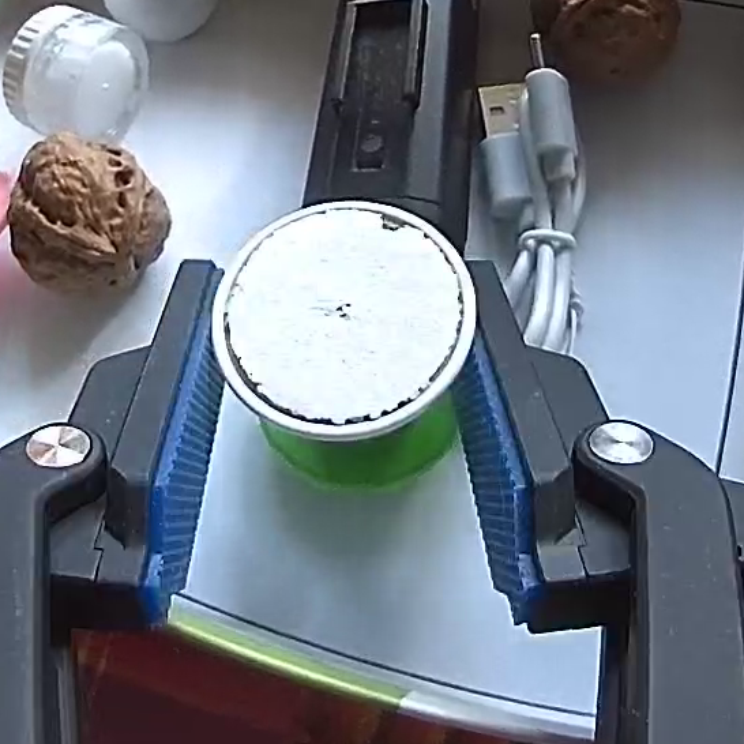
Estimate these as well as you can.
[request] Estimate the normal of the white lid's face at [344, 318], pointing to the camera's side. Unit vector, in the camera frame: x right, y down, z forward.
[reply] [-0.08, -0.37, -0.93]
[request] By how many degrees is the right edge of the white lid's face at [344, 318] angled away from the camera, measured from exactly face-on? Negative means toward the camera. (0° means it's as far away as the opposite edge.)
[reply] -7
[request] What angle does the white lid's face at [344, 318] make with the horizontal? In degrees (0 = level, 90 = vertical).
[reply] 2 degrees
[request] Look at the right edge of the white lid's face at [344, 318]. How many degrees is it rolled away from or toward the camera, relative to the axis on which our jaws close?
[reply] 7 degrees toward
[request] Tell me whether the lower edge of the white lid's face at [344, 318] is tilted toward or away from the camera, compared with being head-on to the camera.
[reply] Toward
